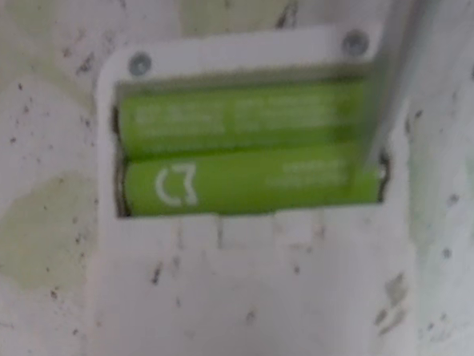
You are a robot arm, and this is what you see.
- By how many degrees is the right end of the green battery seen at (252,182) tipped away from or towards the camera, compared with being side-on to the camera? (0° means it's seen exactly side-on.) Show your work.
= Ends: right (381,170); left (124,194)
Axis, left to right (right, down, forward): [0.99, -0.09, -0.12]
Result: towards the camera by 6 degrees
